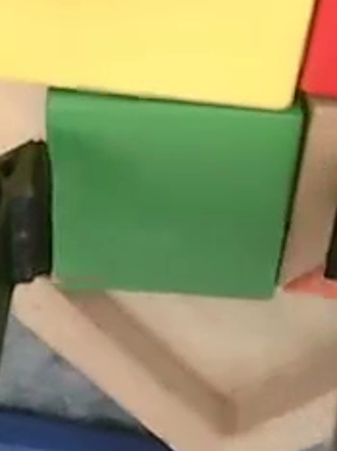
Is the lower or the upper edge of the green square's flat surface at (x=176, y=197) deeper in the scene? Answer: lower
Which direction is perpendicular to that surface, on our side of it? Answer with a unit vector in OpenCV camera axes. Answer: x=-0.02, y=0.64, z=-0.77
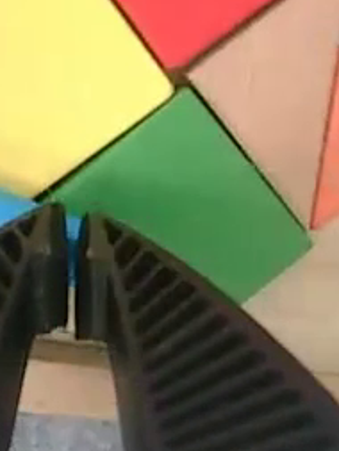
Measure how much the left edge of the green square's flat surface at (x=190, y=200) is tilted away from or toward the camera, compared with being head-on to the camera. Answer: toward by 8 degrees
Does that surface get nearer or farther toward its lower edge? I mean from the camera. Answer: farther
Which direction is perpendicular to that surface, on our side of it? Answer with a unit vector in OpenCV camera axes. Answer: x=0.11, y=0.26, z=-0.96
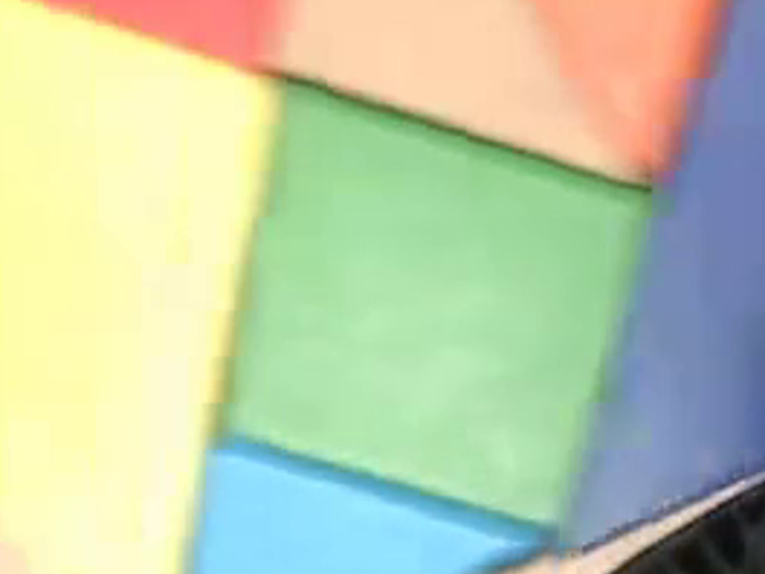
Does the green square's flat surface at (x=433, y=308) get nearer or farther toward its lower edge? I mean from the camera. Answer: farther
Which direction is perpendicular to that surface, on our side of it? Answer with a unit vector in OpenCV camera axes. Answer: x=-0.42, y=0.24, z=-0.88
